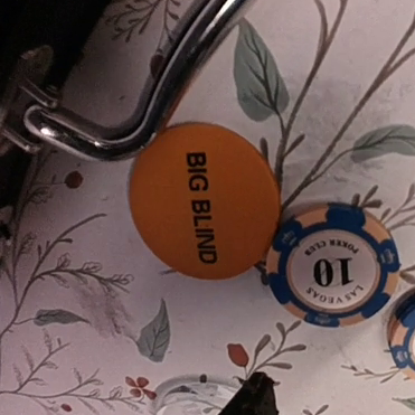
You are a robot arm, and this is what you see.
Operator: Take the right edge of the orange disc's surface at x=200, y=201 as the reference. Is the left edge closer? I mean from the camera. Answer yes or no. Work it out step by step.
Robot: Normal (right, down, forward): (-0.30, 0.30, -0.91)
Result: No
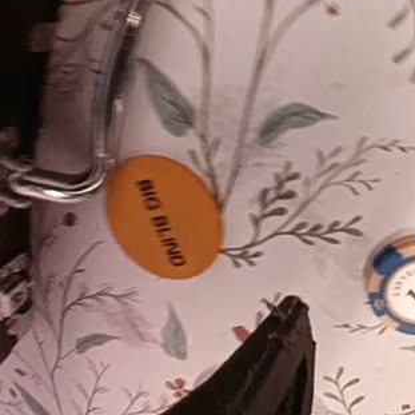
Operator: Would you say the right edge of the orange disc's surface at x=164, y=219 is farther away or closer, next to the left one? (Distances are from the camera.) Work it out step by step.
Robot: Normal (right, down, forward): (-0.31, 0.40, -0.86)
Result: Closer
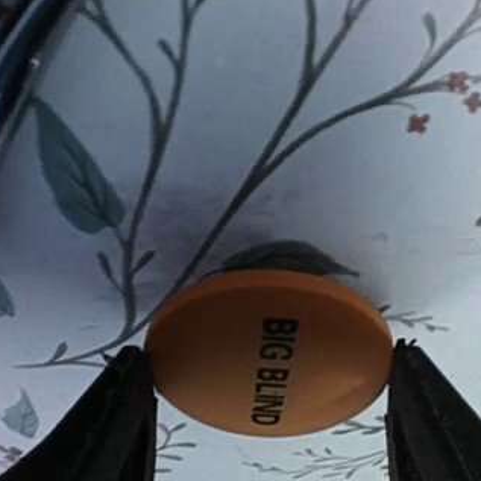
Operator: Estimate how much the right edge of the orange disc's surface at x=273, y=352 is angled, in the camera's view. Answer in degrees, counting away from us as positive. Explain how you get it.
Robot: Normal (right, down, forward): (-0.10, 0.51, -0.86)
Result: -3
